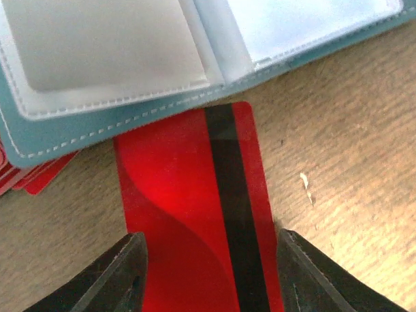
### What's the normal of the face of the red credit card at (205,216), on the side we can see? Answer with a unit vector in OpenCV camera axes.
x=-0.02, y=-0.04, z=-1.00

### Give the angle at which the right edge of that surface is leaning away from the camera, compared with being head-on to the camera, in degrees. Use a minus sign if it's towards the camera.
-2

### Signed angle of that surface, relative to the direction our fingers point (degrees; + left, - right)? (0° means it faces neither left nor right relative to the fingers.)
0

